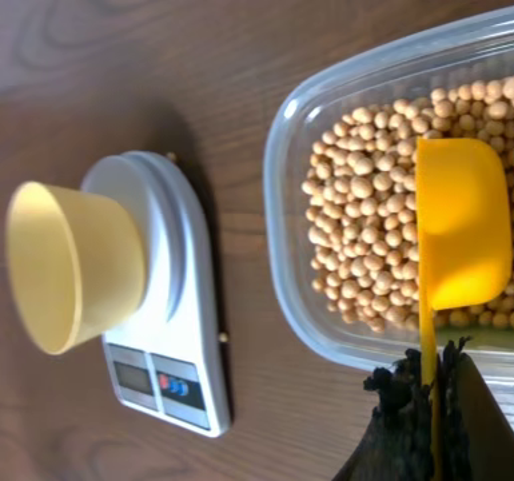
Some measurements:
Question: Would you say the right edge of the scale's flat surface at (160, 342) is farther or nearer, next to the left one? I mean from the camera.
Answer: nearer

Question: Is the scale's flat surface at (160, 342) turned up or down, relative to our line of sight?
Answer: down

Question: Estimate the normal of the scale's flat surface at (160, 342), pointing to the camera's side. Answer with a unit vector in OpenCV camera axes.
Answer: x=-0.77, y=0.21, z=-0.61

